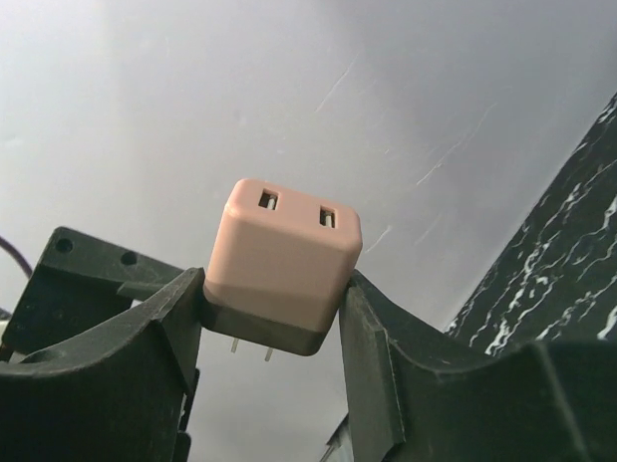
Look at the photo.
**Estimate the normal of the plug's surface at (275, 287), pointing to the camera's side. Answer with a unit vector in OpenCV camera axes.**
[0.00, 0.42, -0.91]

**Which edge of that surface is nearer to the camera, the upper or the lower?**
Upper.

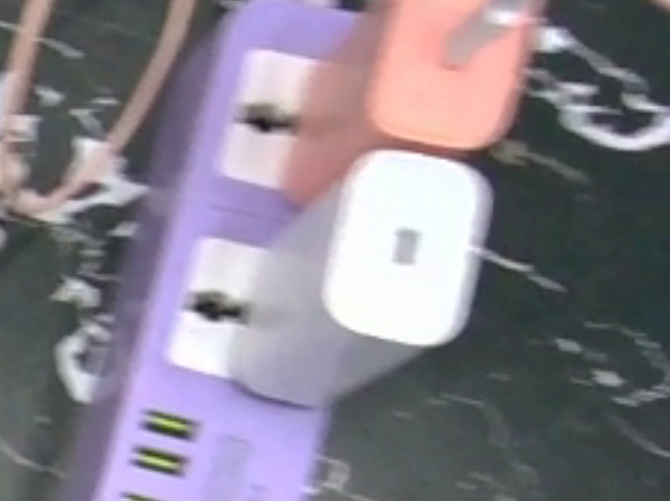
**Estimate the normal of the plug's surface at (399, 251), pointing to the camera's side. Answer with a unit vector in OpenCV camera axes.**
[0.46, -0.35, -0.82]

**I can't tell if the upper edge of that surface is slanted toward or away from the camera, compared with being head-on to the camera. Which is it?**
Away.

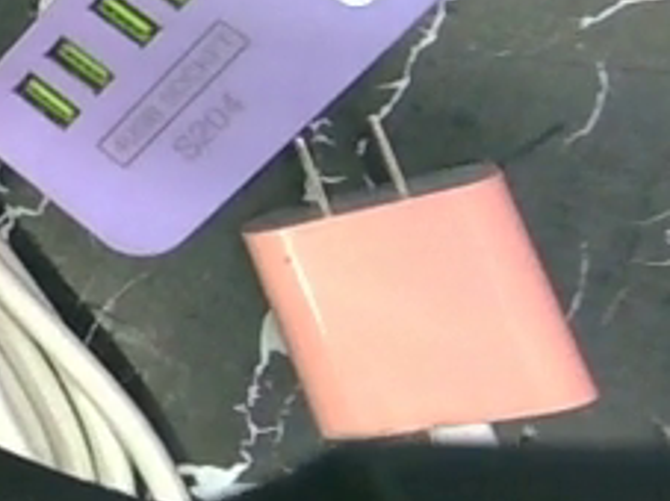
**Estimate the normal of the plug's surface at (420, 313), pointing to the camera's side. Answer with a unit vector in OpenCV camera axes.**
[0.02, 0.17, -0.99]

